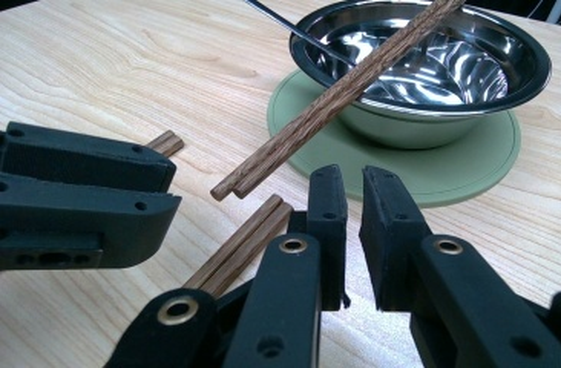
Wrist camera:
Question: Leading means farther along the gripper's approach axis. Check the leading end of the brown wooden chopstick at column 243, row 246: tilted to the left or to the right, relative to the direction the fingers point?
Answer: To the right.

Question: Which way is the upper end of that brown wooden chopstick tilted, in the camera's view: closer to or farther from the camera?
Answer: Farther from the camera.

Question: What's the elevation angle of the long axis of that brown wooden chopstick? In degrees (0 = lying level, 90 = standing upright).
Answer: 1°.

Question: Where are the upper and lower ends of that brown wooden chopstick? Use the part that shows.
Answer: column 285, row 201 and column 195, row 296

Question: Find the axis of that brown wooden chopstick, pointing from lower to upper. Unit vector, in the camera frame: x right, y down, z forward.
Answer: [0.62, -0.62, 0.48]

